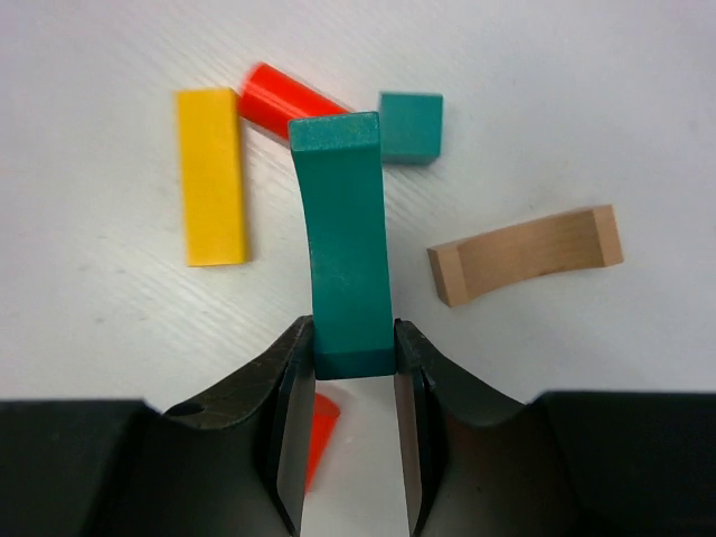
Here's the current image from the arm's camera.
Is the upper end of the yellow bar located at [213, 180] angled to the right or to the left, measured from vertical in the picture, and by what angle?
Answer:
7 deg left.
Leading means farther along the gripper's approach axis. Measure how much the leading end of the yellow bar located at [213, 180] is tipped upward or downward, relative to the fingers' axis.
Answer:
45 deg up.
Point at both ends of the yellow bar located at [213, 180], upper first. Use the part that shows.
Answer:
[202, 88] and [224, 265]
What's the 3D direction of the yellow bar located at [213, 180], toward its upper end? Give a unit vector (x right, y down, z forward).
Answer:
(-0.11, -0.99, -0.07)
